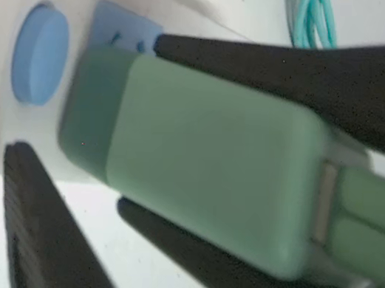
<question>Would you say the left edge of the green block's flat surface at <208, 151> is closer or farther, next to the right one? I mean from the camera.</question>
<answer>Farther</answer>
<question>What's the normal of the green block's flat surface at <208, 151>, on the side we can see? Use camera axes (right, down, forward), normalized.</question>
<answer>(-0.29, 0.07, -0.95)</answer>
